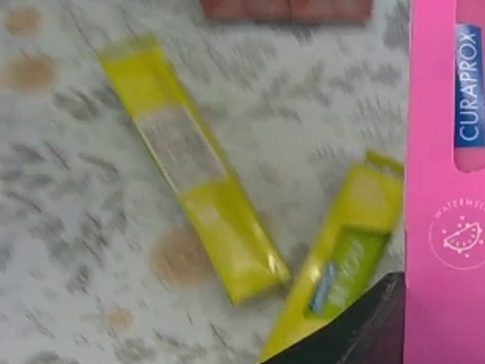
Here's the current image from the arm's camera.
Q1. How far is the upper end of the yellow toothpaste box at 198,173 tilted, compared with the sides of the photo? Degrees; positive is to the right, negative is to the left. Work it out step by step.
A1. Ends: upper 121,41; lower 266,292
Result: -30

